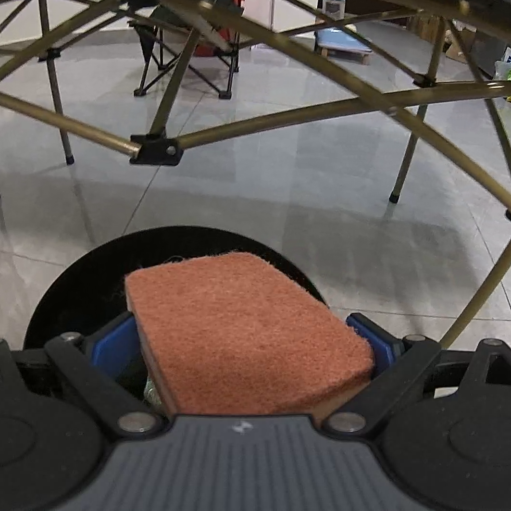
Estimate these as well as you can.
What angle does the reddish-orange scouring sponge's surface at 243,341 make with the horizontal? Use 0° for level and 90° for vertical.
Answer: 20 degrees.
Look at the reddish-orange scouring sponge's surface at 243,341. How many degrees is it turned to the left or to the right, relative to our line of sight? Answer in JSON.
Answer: {"direction": "left", "degrees": 1}
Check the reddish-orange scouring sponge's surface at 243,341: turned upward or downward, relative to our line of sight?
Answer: Up.
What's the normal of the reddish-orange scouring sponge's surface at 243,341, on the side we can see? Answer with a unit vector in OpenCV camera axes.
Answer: (0.00, -0.88, -0.47)
